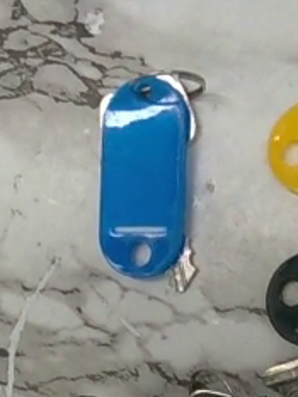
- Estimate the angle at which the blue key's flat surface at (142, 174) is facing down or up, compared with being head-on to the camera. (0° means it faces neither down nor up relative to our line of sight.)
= 11 degrees up.
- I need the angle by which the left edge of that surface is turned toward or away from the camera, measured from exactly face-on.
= 23 degrees away.
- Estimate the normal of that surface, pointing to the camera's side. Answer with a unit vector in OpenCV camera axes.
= (-0.38, -0.14, -0.92)
